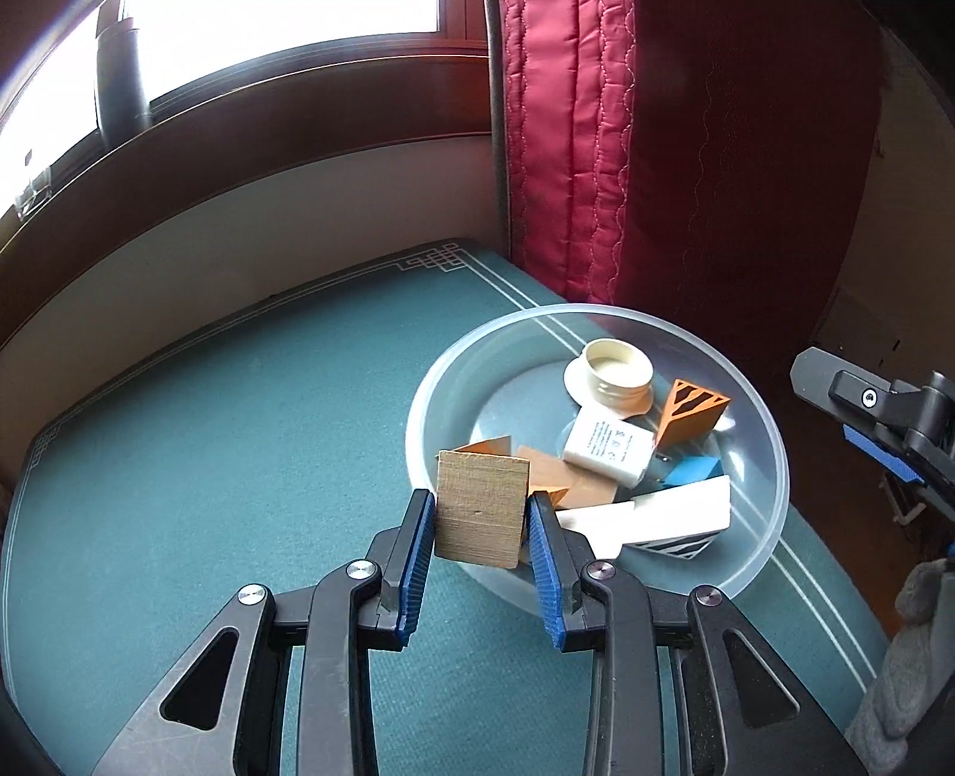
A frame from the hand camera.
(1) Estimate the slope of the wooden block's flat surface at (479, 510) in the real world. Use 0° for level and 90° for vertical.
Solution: 46 deg
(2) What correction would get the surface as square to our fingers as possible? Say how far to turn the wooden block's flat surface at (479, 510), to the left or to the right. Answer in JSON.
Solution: {"turn": "right", "degrees": 15}
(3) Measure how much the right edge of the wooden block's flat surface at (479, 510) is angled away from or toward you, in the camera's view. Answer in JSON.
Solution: {"direction": "toward", "degrees": 14}
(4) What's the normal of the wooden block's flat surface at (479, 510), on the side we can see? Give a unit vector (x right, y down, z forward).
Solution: (-0.23, -0.02, -0.97)
